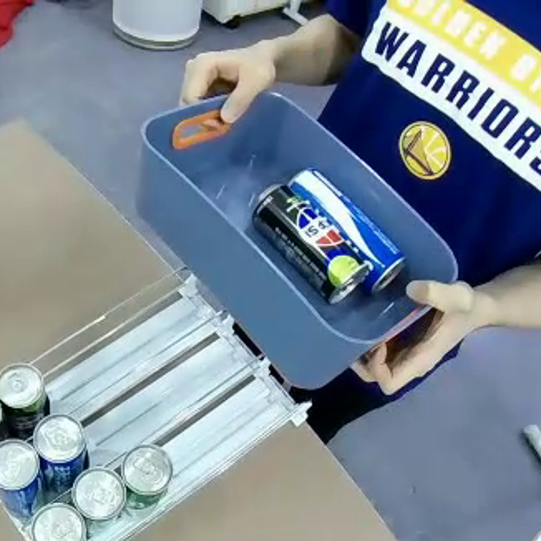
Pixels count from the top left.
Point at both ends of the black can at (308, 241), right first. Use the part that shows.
(355, 288) and (260, 195)
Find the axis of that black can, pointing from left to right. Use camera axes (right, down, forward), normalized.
[0.68, 0.68, -0.29]
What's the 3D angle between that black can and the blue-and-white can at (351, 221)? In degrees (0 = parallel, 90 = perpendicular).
2 degrees
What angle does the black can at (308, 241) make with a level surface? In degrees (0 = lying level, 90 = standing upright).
1 degree
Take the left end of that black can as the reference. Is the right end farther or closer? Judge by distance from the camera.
closer
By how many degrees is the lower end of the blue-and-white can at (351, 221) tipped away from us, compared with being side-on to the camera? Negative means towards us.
-15
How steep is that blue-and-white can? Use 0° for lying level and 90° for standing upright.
0 degrees
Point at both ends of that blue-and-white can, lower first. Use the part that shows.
(400, 273) and (299, 171)
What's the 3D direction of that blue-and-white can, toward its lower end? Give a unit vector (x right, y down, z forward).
[0.65, 0.70, -0.28]
